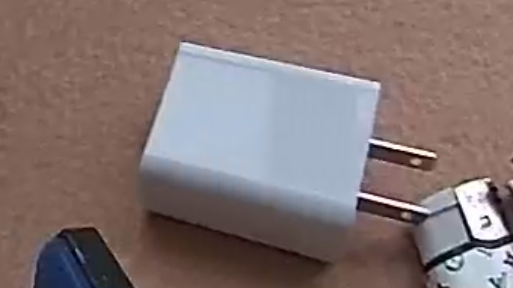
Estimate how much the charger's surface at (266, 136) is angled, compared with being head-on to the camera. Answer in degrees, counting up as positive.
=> 27
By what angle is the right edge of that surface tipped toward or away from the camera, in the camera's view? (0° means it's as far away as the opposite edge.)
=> 4° away
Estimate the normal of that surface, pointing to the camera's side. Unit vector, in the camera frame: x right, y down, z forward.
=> [0.05, -0.44, -0.90]
